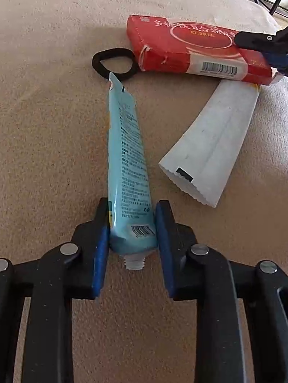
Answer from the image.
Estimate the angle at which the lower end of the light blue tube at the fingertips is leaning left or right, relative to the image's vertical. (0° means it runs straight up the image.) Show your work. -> Ends: lower x=133, y=270; upper x=122, y=71
Result: 3 deg right
